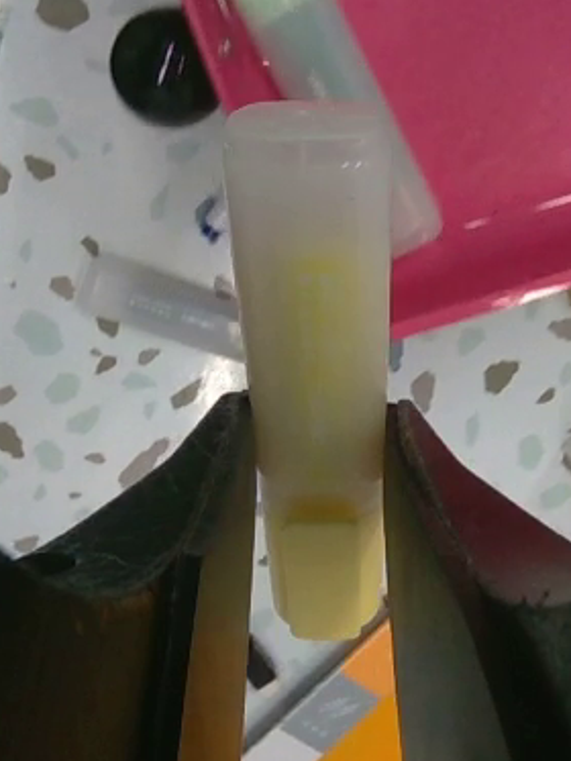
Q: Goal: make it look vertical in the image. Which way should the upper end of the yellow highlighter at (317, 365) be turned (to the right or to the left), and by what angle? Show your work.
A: Ends: upper (306, 101); lower (328, 639)
Result: turn it to the right by 2 degrees
